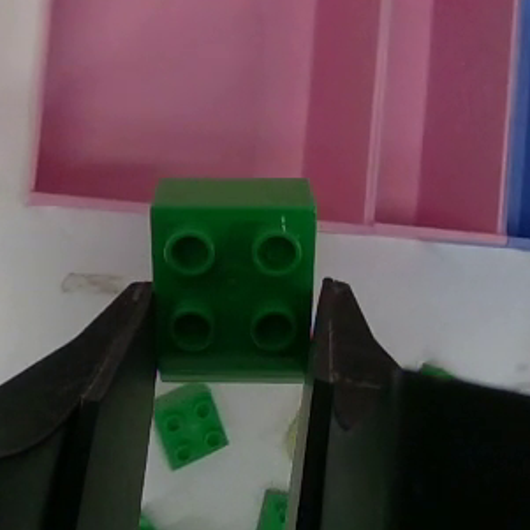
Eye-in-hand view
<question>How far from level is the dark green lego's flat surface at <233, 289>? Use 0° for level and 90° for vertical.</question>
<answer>26°</answer>
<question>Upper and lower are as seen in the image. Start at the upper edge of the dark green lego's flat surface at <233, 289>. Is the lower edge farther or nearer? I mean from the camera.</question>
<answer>farther</answer>
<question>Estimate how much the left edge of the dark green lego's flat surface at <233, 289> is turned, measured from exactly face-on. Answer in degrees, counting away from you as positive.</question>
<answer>3</answer>
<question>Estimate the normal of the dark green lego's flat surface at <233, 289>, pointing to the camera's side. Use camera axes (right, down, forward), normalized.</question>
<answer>x=0.00, y=0.28, z=-0.96</answer>
